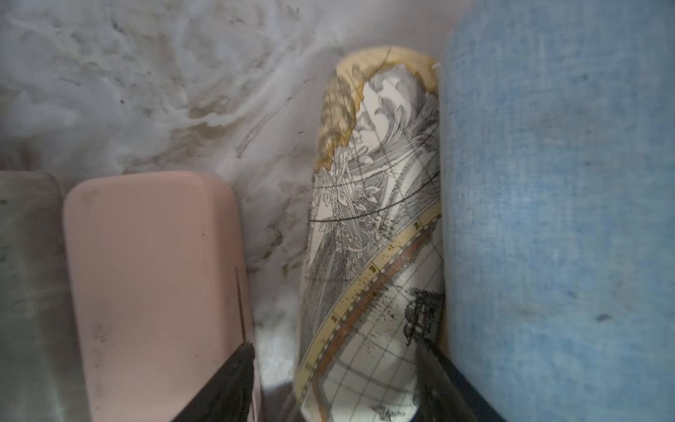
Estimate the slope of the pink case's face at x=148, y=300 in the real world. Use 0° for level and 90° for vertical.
3°

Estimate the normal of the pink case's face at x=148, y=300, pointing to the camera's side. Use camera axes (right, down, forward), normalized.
[0.02, 0.01, -1.00]

